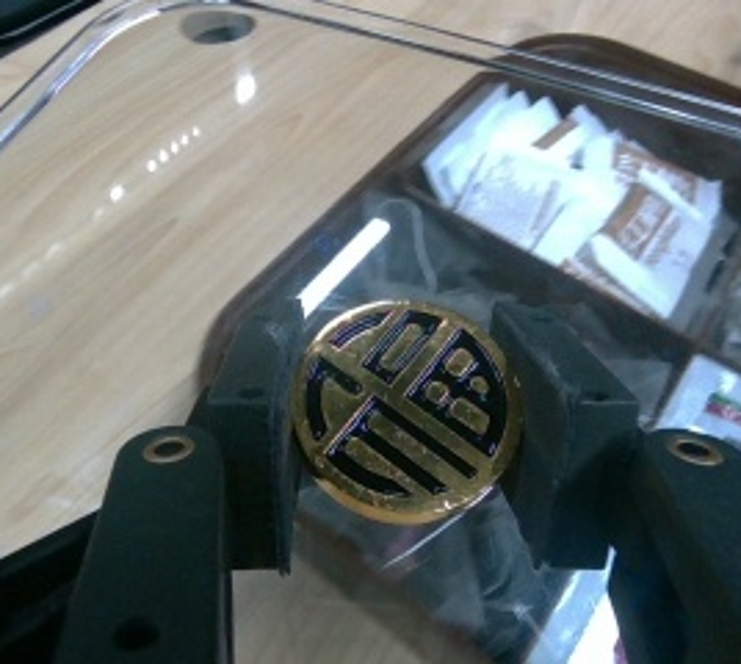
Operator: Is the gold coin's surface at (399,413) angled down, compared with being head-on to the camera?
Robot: no
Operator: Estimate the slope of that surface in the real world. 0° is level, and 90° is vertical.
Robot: 7 deg
